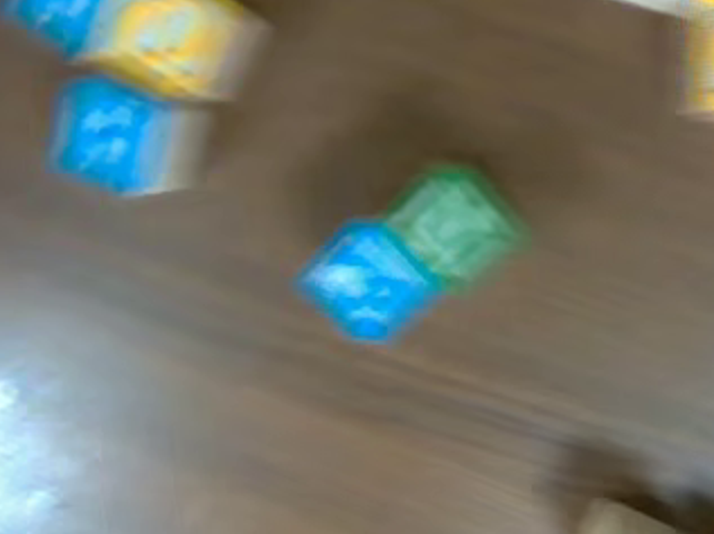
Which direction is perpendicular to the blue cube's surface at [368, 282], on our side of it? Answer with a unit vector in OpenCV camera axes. (-0.19, 0.17, -0.97)
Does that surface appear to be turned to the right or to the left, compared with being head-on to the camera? Left.
